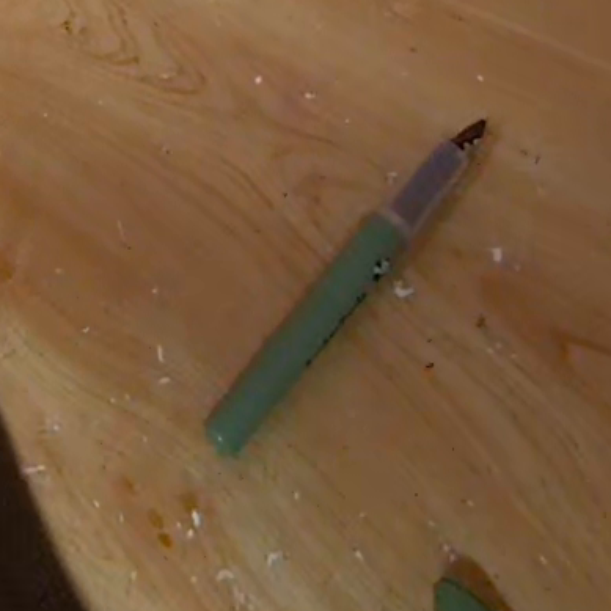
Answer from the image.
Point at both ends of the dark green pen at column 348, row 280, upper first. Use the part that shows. column 482, row 120 and column 212, row 443
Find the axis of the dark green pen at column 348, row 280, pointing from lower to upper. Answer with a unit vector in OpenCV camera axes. [0.68, -0.72, 0.13]
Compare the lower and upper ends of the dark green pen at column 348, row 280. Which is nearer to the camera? The lower end
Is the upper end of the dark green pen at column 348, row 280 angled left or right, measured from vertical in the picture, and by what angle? Right by 40 deg
